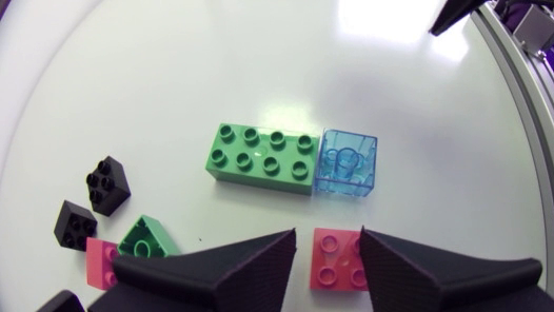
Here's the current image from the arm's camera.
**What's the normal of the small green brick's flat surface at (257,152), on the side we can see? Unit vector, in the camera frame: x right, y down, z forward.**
x=-0.12, y=-0.41, z=-0.90

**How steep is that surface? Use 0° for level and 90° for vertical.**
1°.

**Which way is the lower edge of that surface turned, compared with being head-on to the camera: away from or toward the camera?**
Toward.

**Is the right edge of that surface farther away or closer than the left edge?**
Closer.

